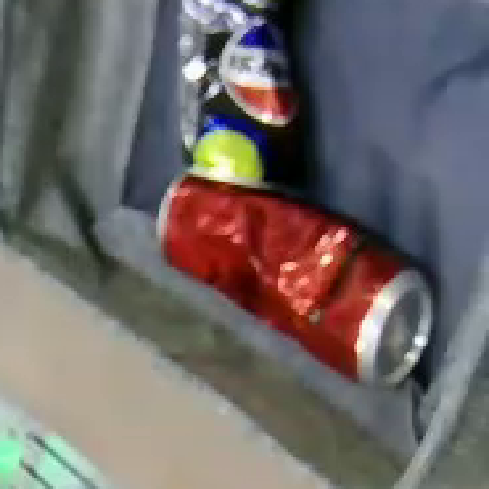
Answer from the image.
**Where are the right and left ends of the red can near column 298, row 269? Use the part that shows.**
column 426, row 345 and column 164, row 201

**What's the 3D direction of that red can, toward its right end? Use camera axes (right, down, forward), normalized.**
x=0.77, y=0.36, z=-0.53

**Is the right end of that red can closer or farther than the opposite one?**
Closer.

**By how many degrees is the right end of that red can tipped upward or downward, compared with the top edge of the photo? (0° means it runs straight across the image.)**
29° downward.

